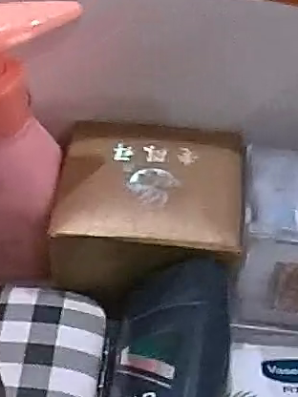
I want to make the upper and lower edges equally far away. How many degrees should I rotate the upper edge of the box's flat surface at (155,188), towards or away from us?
Turn it towards us by 49°
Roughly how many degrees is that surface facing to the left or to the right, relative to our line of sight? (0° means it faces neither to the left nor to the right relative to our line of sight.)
To the right by 2°
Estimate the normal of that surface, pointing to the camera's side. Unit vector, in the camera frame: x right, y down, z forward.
(0.02, -0.74, -0.67)
